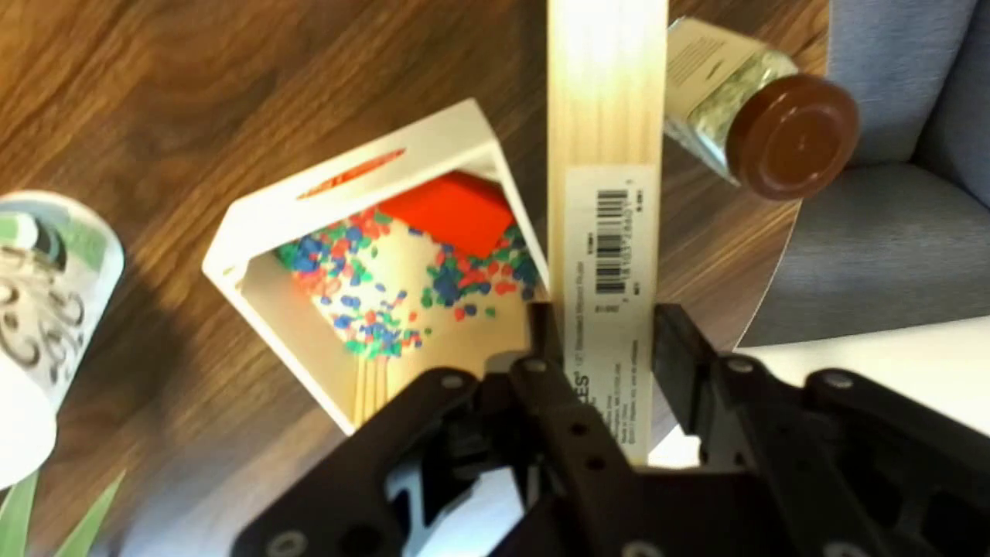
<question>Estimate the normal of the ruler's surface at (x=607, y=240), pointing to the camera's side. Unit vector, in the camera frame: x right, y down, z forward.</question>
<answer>(0.00, 0.22, -0.98)</answer>
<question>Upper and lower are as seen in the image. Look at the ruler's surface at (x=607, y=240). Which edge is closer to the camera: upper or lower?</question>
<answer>The upper edge</answer>
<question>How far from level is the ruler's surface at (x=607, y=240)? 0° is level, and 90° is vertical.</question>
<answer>24 degrees</answer>
